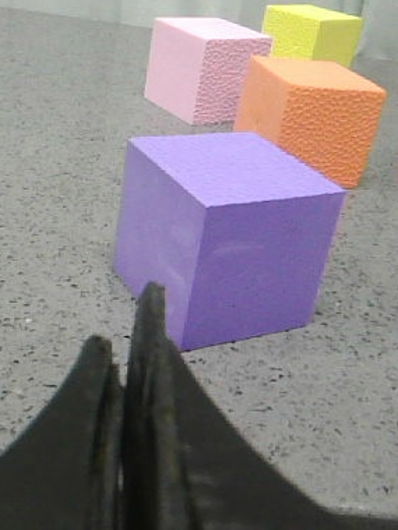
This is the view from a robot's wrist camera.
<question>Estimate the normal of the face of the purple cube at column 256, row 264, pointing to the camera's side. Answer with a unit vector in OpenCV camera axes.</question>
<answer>(0.50, 0.48, -0.72)</answer>
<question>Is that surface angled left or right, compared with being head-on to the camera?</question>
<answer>Right</answer>
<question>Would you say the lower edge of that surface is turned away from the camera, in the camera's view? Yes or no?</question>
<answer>Yes</answer>
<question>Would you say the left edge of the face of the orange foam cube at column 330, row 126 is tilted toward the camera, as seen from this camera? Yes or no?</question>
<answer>Yes</answer>
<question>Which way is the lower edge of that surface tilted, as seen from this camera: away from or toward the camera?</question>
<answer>Away from the camera</answer>
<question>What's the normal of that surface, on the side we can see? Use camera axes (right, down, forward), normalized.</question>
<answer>(0.30, 0.53, -0.79)</answer>
